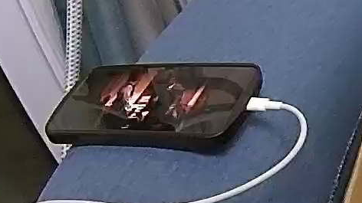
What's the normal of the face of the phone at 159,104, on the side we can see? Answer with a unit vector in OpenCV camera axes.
x=-0.30, y=-0.77, z=-0.57
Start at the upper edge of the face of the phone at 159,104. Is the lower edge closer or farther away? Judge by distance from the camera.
Closer.
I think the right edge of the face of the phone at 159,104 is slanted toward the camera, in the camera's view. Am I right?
Yes.
